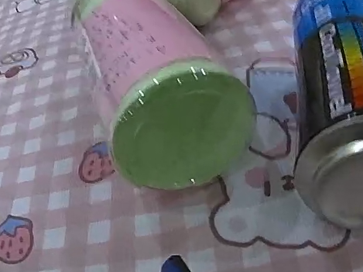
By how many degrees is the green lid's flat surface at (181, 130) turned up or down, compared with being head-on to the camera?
37 degrees down
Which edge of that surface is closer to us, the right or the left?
Left
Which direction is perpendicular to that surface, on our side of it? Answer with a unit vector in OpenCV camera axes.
(0.34, 0.58, -0.74)
